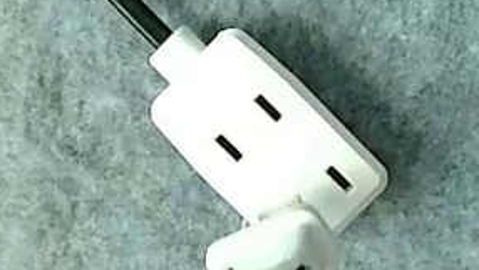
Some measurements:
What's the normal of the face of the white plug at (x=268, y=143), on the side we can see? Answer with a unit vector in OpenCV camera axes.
x=-0.18, y=0.25, z=-0.95
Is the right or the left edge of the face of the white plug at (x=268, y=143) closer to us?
Right
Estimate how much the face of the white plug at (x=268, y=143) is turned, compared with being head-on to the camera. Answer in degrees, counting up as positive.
-15
